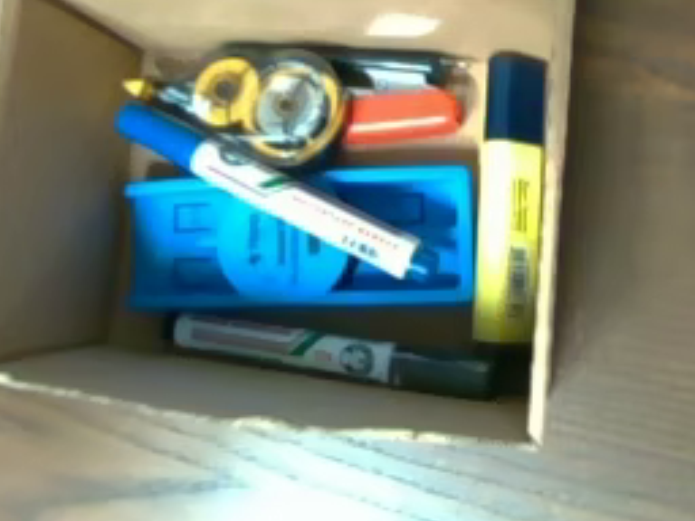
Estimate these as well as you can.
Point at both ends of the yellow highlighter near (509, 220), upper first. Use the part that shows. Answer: (519, 55) and (499, 390)
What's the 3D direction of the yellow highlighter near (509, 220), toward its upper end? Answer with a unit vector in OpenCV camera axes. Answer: (0.08, -1.00, 0.00)
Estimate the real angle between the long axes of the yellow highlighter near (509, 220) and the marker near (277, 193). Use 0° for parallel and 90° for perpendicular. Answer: 68°
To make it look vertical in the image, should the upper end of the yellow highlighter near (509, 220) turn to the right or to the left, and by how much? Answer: turn it 3° left
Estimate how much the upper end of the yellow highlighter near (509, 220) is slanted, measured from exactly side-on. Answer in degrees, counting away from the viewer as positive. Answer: 3
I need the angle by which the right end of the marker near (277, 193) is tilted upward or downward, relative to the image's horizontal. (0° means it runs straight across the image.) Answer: 27° down
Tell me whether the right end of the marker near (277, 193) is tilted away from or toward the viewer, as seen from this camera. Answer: toward
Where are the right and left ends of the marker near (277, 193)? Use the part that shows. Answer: (431, 272) and (119, 112)
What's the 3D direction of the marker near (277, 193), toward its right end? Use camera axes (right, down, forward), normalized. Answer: (0.87, 0.45, -0.21)
